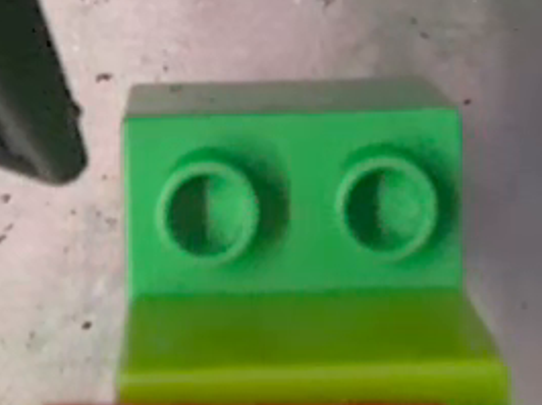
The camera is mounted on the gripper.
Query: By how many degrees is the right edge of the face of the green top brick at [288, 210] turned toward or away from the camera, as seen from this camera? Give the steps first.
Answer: Normal (right, down, forward): [0.04, 0.14, -0.99]
Result: Away by 3°
